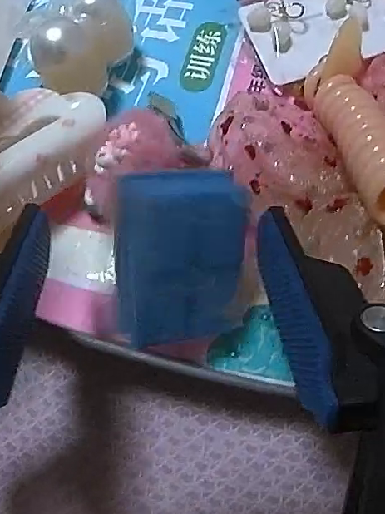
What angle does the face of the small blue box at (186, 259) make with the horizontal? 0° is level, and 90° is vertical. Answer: 33 degrees
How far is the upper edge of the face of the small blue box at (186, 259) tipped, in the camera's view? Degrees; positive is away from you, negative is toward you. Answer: -7
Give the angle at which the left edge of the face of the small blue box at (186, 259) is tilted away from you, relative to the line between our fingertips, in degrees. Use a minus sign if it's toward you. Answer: -12
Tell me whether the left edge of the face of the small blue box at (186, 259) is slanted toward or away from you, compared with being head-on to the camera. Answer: Toward me
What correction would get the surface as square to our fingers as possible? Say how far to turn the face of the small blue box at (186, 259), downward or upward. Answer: Turn it 26 degrees downward
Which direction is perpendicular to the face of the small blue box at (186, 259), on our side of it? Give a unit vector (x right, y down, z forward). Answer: [0.28, 0.12, -0.95]
